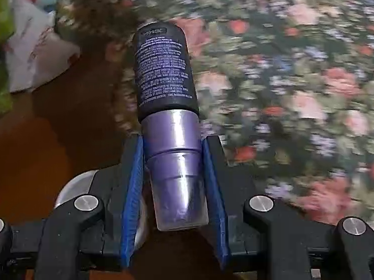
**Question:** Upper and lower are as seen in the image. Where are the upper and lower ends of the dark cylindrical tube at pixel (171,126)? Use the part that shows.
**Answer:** (157,22) and (184,228)

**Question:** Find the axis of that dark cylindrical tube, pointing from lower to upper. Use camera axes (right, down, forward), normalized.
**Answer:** x=-0.14, y=-0.94, z=0.30

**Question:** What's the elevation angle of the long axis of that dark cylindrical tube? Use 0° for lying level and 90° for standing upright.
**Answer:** 8 degrees

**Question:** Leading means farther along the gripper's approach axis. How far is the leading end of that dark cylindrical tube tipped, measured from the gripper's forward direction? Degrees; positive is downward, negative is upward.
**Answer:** -44

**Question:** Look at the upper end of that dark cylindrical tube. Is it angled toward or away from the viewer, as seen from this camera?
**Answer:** Away

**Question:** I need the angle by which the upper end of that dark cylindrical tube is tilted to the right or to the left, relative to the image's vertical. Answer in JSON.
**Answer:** {"direction": "left", "degrees": 7}

